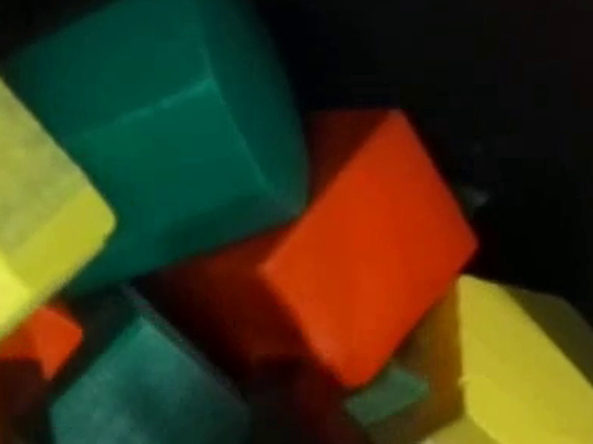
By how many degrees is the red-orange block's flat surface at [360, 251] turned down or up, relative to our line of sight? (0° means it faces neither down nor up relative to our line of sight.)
2 degrees up

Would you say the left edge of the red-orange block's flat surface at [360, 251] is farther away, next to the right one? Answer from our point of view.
no

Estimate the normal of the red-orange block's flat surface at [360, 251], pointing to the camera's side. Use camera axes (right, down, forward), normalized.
(0.61, -0.05, -0.79)

